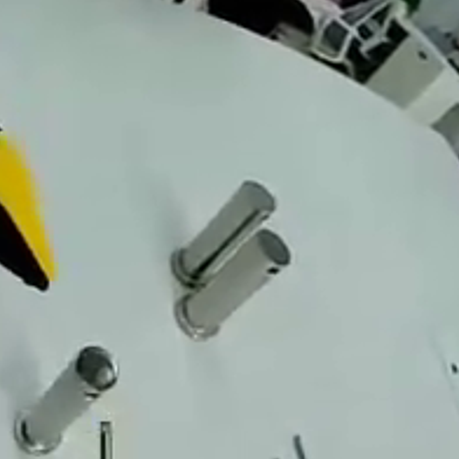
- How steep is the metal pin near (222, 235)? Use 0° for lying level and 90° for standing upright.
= 88 deg.
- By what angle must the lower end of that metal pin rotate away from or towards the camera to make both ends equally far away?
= Turn it 35 deg towards the camera.
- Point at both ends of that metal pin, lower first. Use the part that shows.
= (178, 281) and (267, 189)
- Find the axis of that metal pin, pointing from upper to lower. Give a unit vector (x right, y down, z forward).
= x=-0.58, y=0.60, z=0.55
